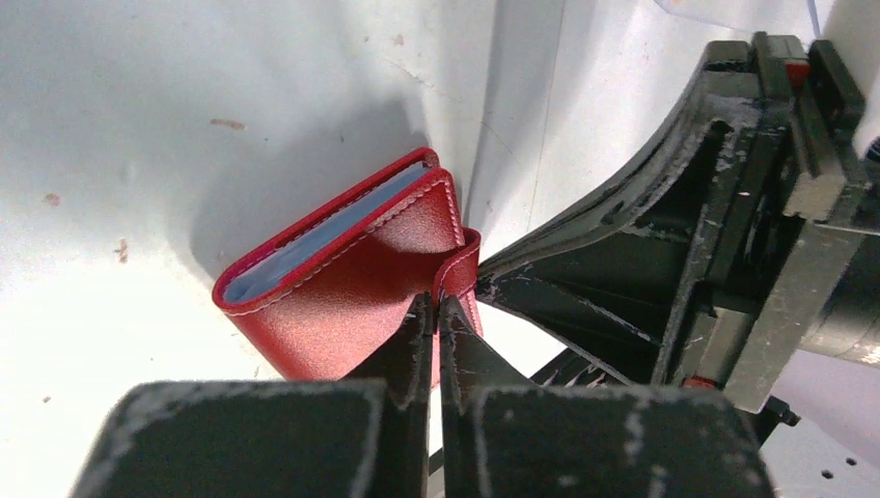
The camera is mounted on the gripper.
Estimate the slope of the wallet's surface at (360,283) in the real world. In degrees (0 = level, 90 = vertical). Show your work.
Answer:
Normal (right, down, forward): x=0.65, y=0.42, z=-0.63
Up: x=0.64, y=0.50, z=-0.58
Result: 5 deg
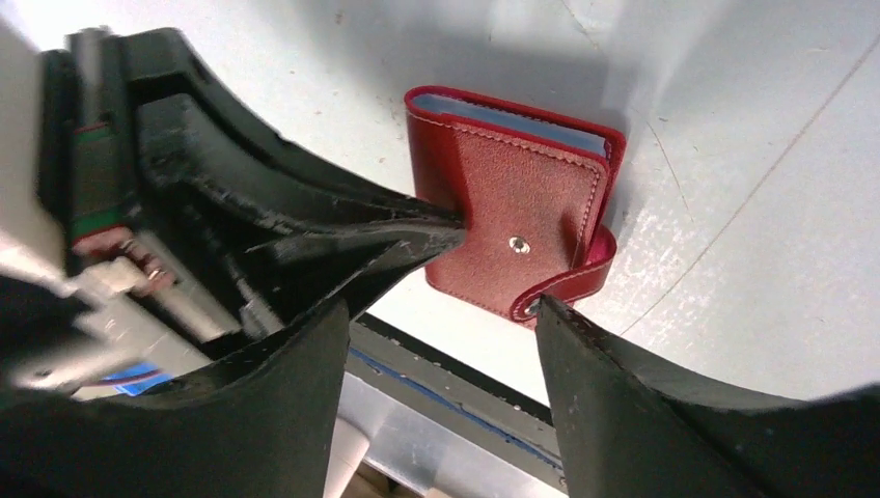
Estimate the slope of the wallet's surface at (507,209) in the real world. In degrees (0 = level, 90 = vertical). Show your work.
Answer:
Normal (right, down, forward): x=-0.45, y=0.66, z=-0.60
Up: x=-0.46, y=0.68, z=-0.58
Result: 1 deg
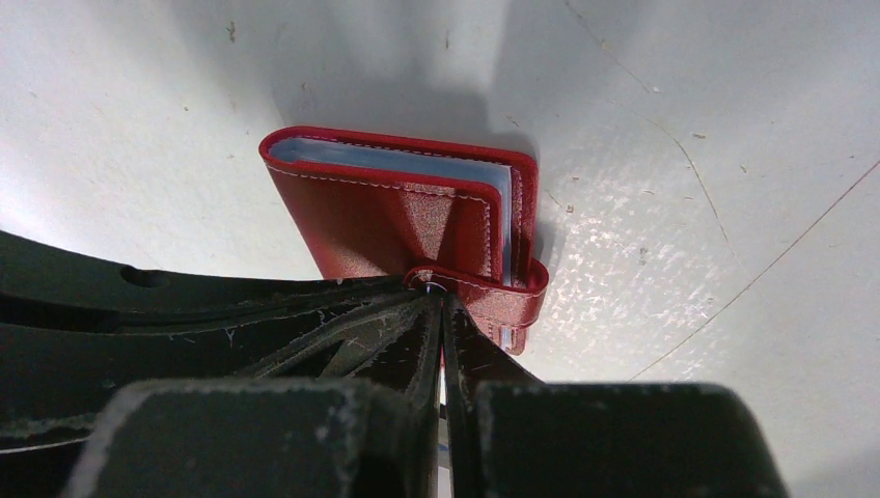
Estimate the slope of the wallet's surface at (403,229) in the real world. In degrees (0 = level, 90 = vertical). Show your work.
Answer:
Normal (right, down, forward): x=-0.31, y=0.72, z=-0.62
Up: x=-0.32, y=0.74, z=-0.59
Result: 2 deg
